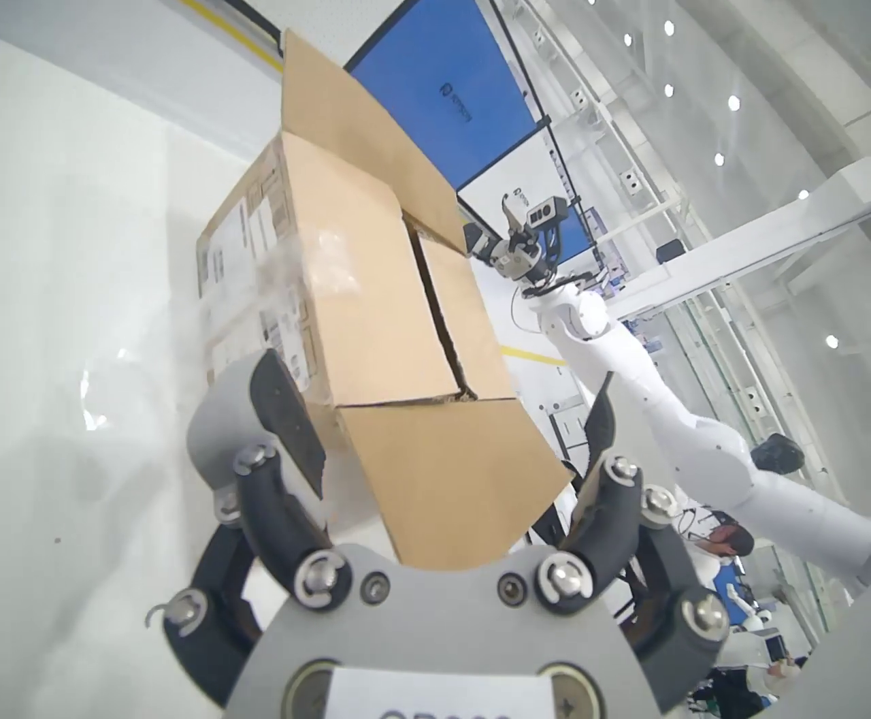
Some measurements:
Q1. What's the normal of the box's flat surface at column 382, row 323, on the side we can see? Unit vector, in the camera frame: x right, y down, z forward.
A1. x=0.73, y=-0.39, z=-0.56

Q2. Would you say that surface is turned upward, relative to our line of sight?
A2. Yes

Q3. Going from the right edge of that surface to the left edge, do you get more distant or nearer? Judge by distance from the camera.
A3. Nearer

